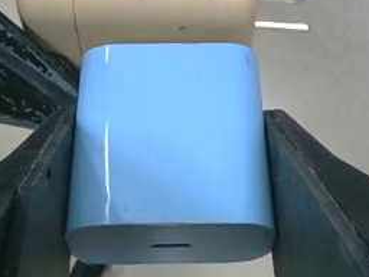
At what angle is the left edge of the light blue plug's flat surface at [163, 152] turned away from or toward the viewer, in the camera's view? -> away from the viewer by 4°
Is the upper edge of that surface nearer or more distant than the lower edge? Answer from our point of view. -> more distant
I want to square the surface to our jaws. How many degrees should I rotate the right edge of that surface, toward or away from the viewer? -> turn it away from the viewer by 2°
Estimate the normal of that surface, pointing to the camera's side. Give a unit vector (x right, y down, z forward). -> [-0.03, -0.45, -0.89]
